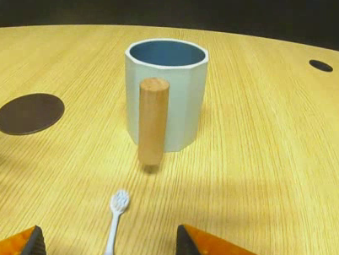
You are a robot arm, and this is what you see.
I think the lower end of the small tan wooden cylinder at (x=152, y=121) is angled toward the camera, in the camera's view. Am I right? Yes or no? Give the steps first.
Ends: lower (x=149, y=164); upper (x=155, y=78)
Axis, upper to lower (right, down, forward): x=-0.09, y=0.80, z=0.59
Result: no
